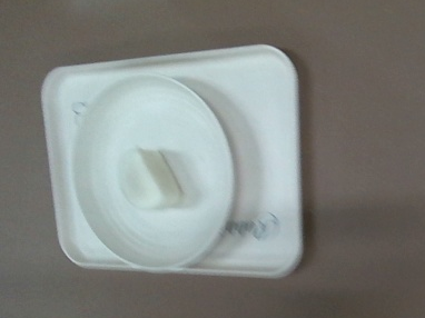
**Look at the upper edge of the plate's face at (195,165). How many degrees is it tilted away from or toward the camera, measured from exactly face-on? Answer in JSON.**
{"direction": "away", "degrees": 1}

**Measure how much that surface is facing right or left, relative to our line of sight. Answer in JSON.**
{"direction": "left", "degrees": 37}

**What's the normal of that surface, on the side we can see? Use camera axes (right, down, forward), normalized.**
[-0.57, -0.03, -0.82]

